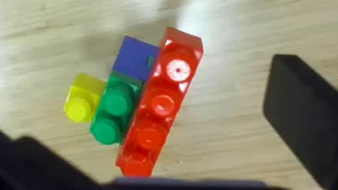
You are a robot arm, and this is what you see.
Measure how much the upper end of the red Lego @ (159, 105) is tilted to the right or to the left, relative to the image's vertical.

22° to the right

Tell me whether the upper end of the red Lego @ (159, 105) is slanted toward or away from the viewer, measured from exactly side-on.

toward the viewer

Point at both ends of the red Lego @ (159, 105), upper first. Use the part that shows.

(188, 33) and (130, 178)

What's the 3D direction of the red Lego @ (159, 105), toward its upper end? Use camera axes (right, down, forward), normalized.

(0.35, -0.84, -0.41)

